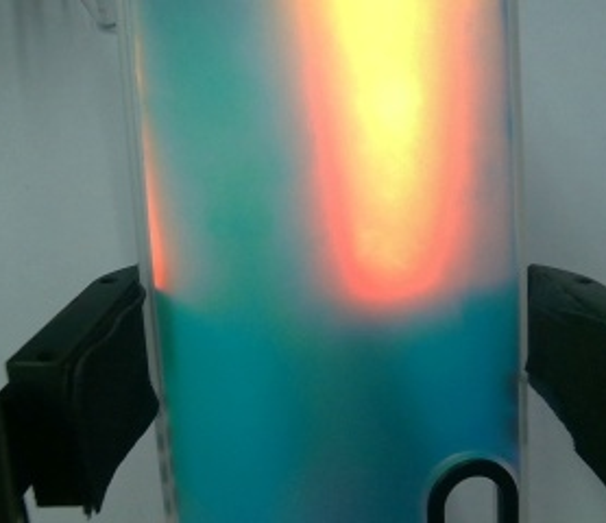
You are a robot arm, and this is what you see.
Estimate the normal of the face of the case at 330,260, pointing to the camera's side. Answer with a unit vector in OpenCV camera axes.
x=0.08, y=0.06, z=-1.00
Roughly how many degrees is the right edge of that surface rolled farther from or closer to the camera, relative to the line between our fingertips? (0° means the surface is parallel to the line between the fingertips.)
3° farther
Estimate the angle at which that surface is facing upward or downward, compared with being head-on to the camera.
4° down
